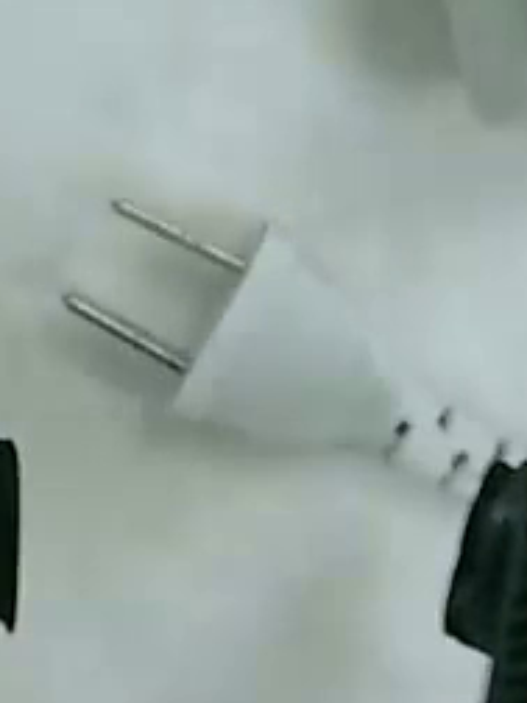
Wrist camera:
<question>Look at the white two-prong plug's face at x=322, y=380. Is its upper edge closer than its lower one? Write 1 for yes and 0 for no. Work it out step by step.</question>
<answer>Normal (right, down, forward): (0.06, 0.21, -0.98)
Result: 1</answer>
